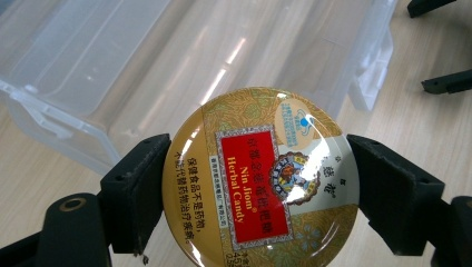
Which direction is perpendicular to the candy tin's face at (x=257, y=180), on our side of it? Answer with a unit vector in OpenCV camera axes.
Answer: [0.03, -0.10, -0.99]
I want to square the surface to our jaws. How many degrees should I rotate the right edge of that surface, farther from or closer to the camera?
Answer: turn it 2 deg closer to the camera
